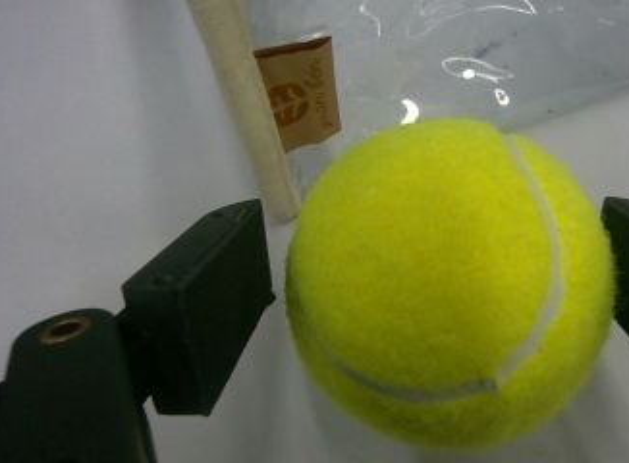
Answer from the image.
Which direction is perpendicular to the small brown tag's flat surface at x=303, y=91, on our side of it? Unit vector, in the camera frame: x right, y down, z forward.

[0.27, 0.85, -0.45]

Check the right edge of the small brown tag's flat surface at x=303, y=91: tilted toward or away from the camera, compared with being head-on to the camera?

Away from the camera

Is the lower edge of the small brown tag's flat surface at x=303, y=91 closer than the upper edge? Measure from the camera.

No

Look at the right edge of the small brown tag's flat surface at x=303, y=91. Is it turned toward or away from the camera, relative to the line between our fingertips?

Away from the camera

